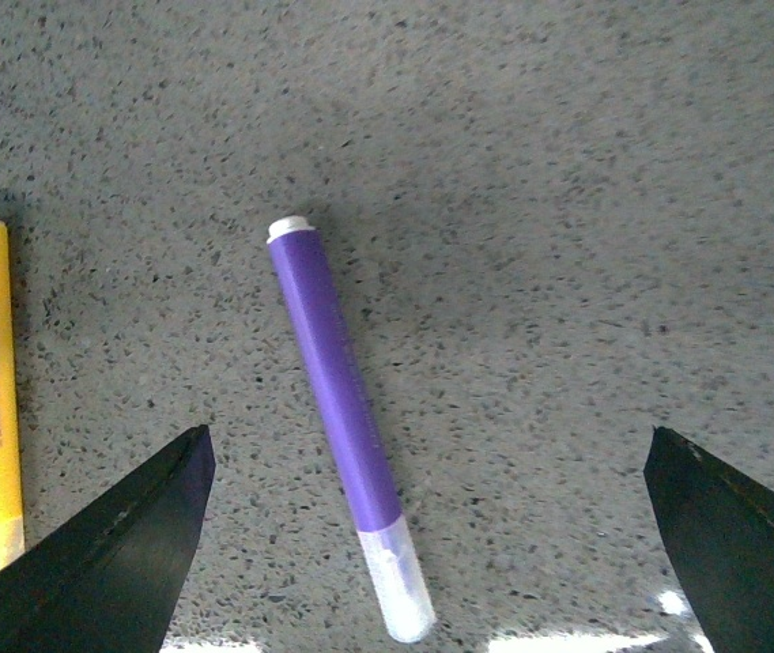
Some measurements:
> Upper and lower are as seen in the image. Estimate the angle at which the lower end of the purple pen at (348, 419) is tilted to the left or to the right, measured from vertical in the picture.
To the right by 17°.
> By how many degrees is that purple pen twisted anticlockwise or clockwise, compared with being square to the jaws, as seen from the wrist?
Anticlockwise by 21°.
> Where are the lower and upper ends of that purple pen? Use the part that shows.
(415, 641) and (287, 217)
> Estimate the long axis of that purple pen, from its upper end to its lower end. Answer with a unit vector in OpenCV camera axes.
(0.29, 0.96, -0.01)
